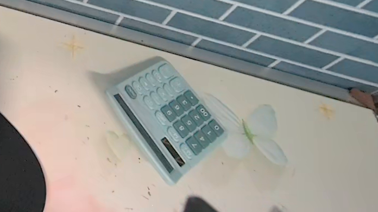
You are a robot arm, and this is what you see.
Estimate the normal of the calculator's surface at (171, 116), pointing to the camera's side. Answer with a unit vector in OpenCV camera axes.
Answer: [0.61, -0.45, -0.65]
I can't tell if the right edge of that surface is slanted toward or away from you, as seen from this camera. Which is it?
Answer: Away
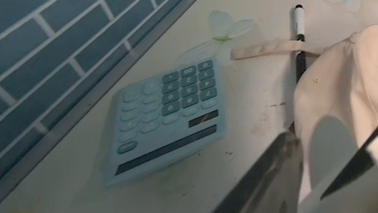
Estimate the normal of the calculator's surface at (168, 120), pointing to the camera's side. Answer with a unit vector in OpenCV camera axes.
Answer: [-0.27, -0.59, -0.76]
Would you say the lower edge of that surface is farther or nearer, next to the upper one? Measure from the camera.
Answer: Nearer
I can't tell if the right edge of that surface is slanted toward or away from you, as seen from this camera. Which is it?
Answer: Toward
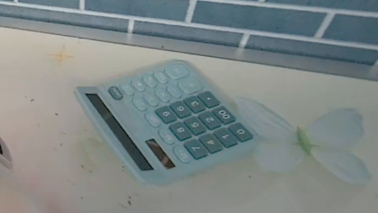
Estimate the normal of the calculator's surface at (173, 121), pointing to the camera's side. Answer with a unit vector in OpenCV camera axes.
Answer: [0.31, -0.62, -0.72]
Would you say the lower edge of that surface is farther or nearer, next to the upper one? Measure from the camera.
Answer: Nearer
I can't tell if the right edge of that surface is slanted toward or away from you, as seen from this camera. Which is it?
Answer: Away
